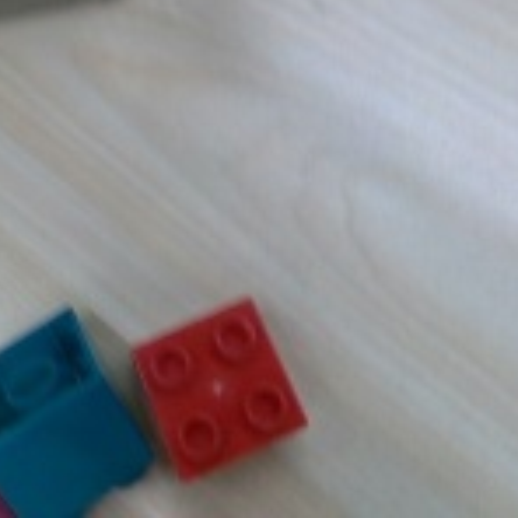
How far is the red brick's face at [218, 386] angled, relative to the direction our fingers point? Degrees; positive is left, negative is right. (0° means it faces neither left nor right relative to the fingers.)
-2
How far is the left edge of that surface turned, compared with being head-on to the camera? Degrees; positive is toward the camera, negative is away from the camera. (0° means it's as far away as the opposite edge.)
5
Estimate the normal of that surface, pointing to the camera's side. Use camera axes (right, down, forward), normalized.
(0.14, -0.20, -0.97)
